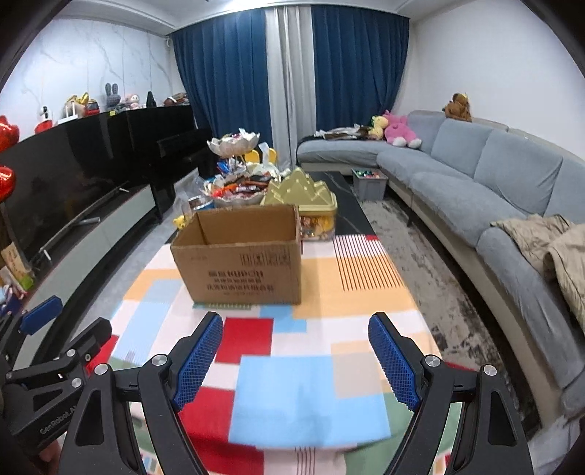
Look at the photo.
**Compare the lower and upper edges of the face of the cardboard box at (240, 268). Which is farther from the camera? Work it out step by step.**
Normal (right, down, forward): x=-0.03, y=0.55, z=-0.83
Result: lower

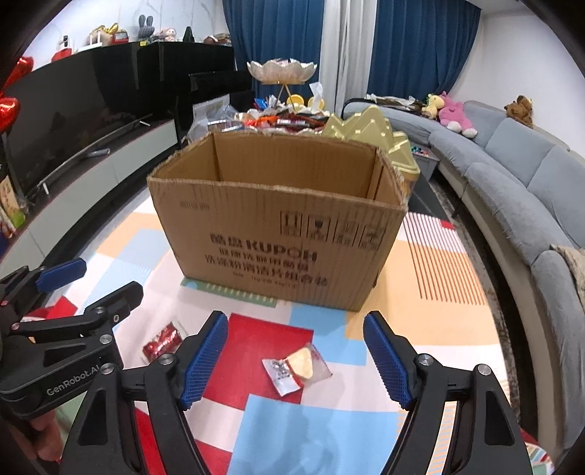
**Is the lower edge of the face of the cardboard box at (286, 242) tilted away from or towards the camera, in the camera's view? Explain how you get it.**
Normal (right, down, forward): x=-0.21, y=0.66, z=-0.72
Result: away

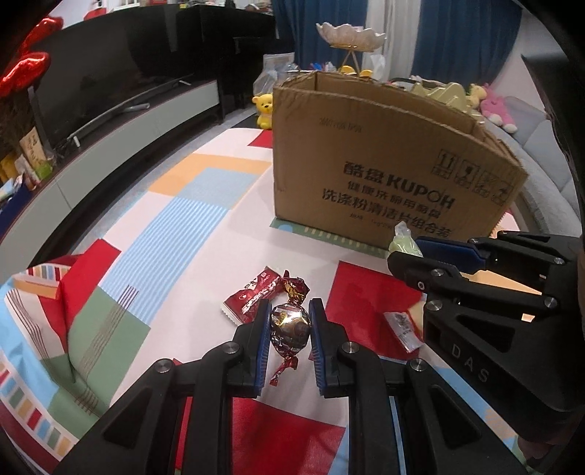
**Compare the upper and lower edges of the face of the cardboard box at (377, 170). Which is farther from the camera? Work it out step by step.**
Normal (right, down, forward): x=-0.35, y=0.71, z=-0.61
Result: lower

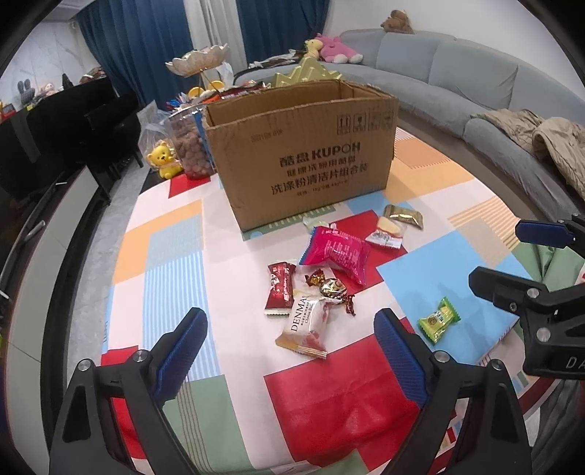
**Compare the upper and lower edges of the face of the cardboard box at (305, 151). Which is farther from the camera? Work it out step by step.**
Normal (right, down, forward): x=0.32, y=0.71, z=-0.63
Result: lower

